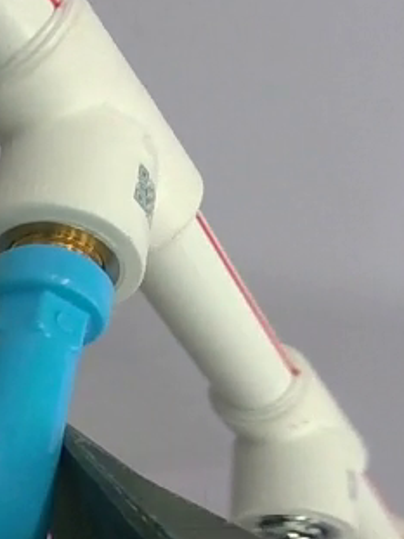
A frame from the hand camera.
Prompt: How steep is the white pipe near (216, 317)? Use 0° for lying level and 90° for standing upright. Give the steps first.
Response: Ends: lower (267, 405); upper (167, 232)
Axis, upper to lower (right, down, forward): [0.35, 0.65, 0.67]
Up: [0.92, -0.32, -0.22]
Result: 2°

